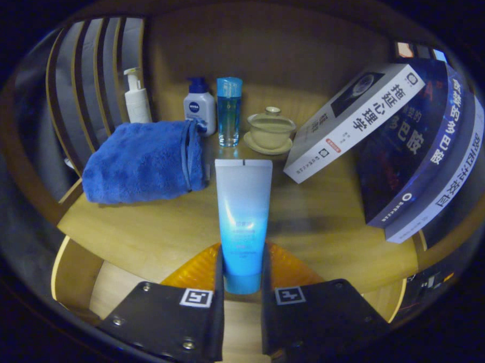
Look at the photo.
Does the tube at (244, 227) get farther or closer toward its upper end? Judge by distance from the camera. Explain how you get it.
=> Ends: upper (244, 159); lower (243, 294)
Axis, lower to upper (right, down, forward): x=0.01, y=-0.99, z=-0.15
Result: Closer.
